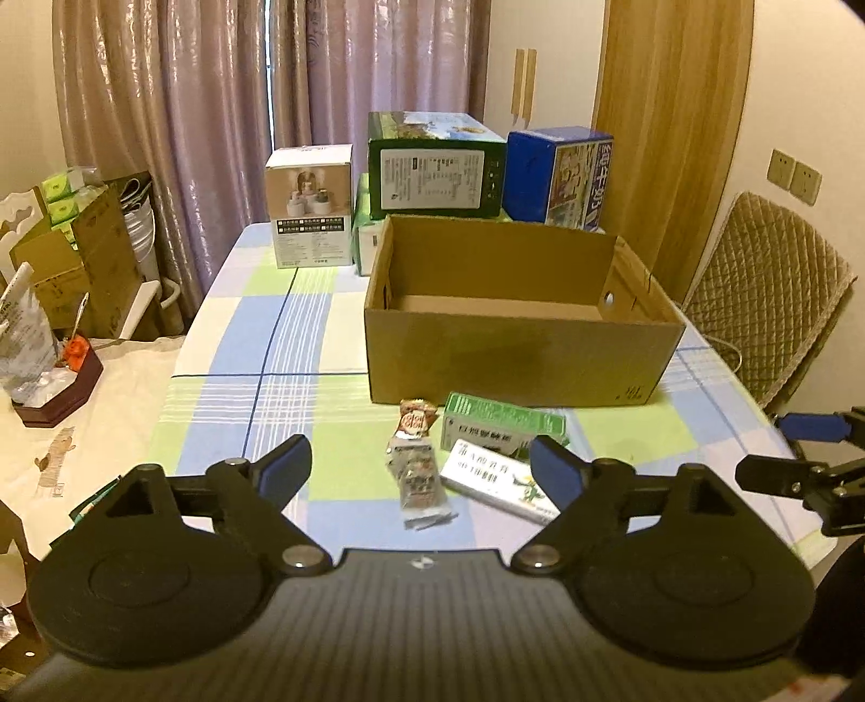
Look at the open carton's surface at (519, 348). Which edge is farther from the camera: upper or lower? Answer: Lower.
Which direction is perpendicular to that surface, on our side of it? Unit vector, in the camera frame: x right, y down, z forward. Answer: [0.00, 0.68, -0.73]
